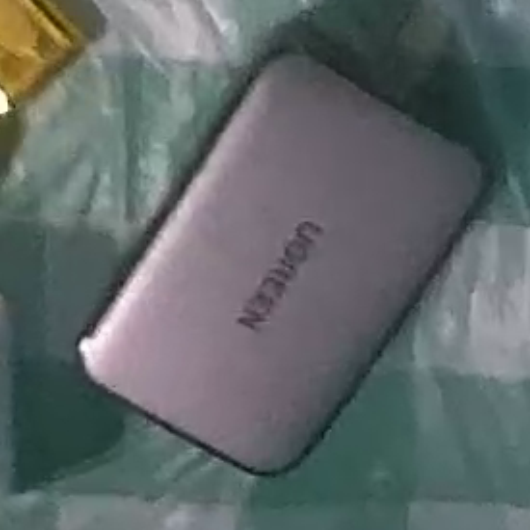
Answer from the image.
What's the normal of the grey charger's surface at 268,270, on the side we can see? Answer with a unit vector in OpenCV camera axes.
(-0.01, 0.29, -0.96)

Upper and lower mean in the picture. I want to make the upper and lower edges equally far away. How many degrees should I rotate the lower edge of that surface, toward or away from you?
turn it toward me by 17°

